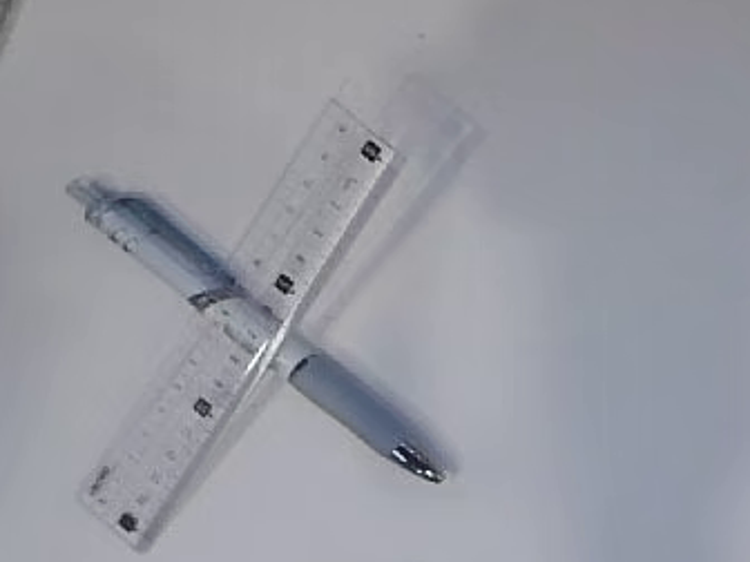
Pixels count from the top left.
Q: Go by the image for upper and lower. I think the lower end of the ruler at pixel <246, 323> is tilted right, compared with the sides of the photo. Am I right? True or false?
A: False
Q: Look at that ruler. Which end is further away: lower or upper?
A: The lower end
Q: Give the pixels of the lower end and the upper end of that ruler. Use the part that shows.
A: <111, 537> and <371, 124>
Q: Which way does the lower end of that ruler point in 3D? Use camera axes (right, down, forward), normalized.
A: (-0.50, 0.79, 0.35)
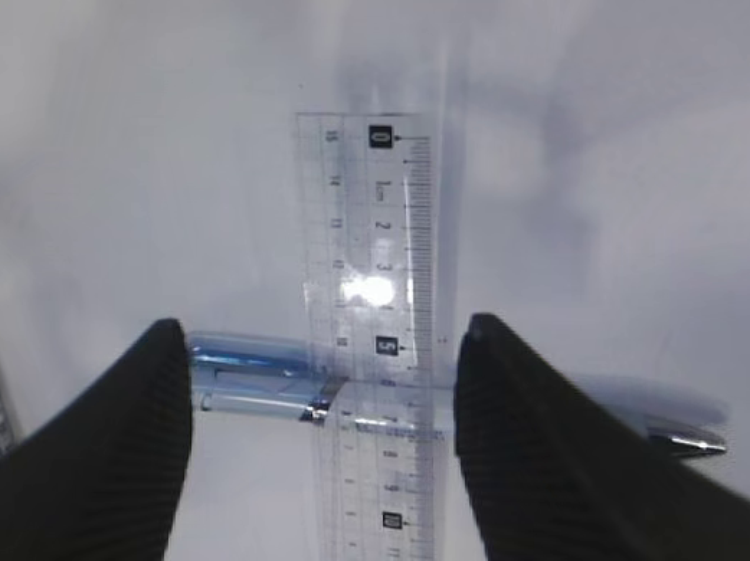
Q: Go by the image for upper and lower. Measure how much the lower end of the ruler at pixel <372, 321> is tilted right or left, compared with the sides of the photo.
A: Right by 2 degrees
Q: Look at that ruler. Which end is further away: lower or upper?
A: The lower end
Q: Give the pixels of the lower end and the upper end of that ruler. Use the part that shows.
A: <383, 560> and <363, 112>
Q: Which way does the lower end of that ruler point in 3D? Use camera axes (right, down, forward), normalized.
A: (0.03, 0.87, 0.49)
